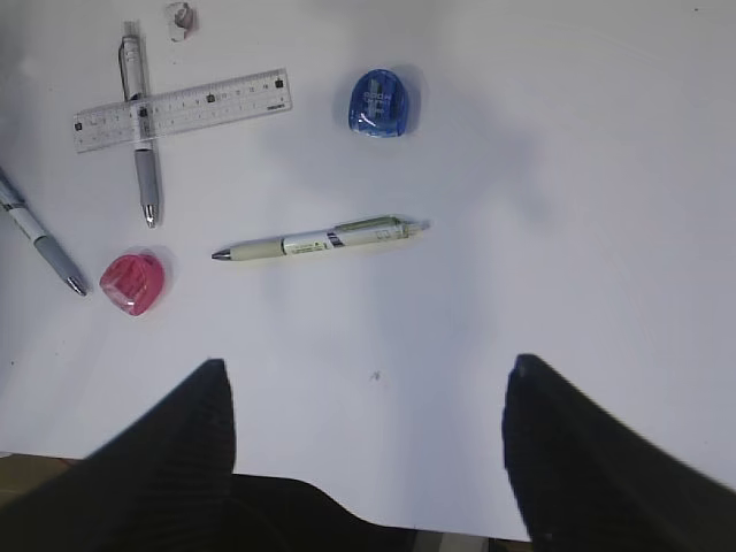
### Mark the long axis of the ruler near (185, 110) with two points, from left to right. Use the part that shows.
(71, 135) and (289, 87)

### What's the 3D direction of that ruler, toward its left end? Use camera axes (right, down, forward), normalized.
[-0.97, 0.15, 0.20]

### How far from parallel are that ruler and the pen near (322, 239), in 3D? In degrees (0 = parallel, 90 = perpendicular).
2 deg

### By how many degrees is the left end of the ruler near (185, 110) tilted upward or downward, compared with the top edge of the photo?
downward by 13 deg

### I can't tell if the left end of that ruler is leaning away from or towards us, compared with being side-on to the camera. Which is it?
away from us

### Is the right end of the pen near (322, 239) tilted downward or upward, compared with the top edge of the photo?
upward

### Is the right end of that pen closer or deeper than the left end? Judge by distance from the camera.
closer

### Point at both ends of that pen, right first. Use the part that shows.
(427, 221) and (212, 257)

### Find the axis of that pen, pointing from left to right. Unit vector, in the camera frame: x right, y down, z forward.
[0.96, -0.15, -0.23]

